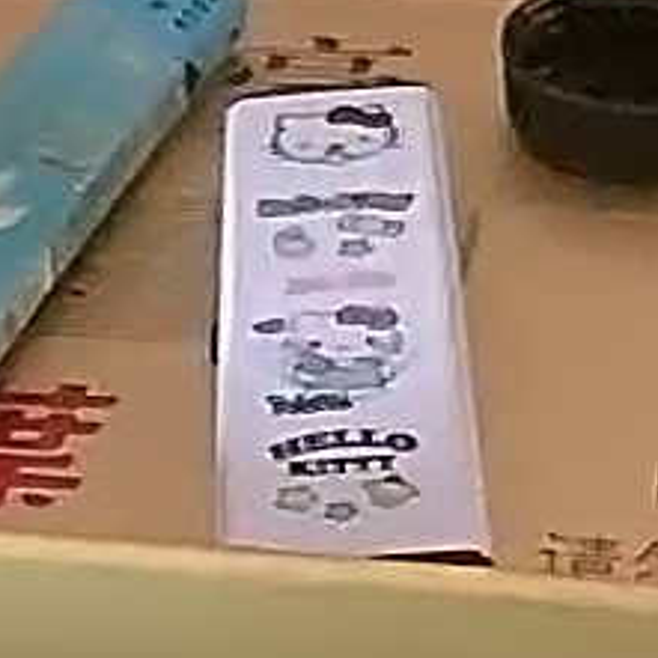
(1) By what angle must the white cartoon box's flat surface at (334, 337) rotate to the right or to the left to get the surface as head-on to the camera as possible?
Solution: turn it 8 deg right
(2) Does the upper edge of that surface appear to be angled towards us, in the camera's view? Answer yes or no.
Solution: no
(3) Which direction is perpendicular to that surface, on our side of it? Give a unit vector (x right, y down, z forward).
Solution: [-0.09, -0.76, -0.64]
